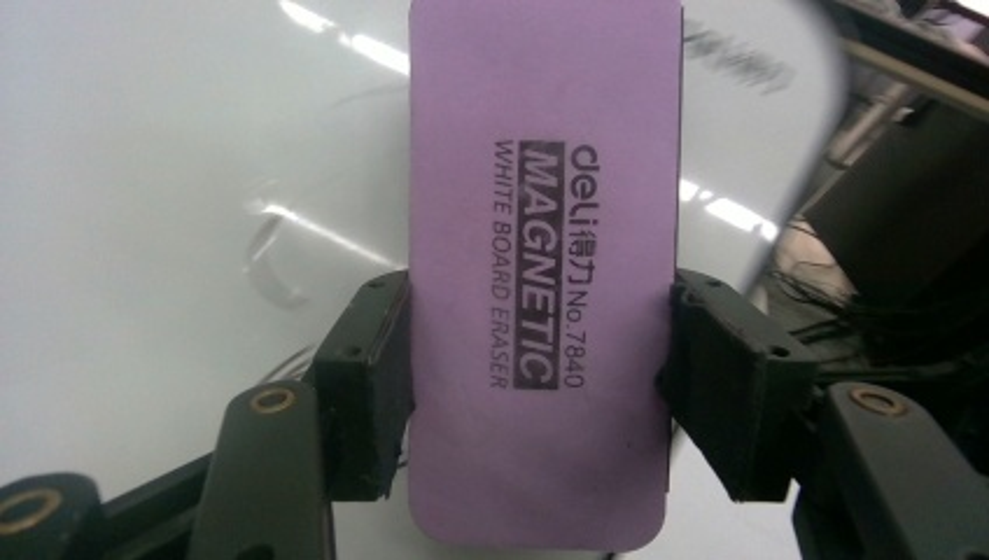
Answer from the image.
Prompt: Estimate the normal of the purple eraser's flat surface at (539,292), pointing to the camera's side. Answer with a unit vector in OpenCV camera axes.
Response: x=-0.05, y=0.13, z=-0.99

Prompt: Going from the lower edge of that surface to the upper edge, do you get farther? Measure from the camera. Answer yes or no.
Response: no

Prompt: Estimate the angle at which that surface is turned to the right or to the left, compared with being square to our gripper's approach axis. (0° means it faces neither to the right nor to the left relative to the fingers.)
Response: left by 3°

